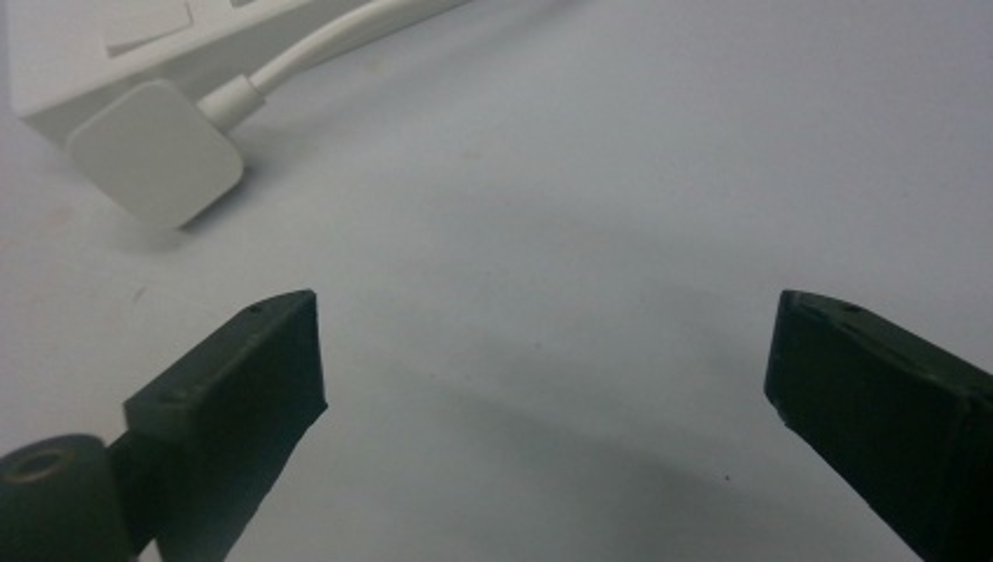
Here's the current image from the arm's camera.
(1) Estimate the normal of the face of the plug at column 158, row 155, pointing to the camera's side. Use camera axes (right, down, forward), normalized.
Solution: x=0.48, y=0.40, z=-0.78
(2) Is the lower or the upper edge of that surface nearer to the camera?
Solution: Upper.
